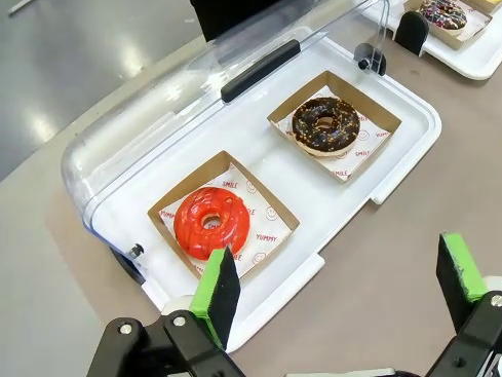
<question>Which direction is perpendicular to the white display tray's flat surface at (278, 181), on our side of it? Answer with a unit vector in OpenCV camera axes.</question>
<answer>x=-0.11, y=-0.43, z=-0.89</answer>
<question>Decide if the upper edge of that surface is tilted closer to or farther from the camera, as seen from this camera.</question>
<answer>Farther.</answer>
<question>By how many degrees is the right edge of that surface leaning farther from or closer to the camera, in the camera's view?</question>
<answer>Closer by 3°.</answer>
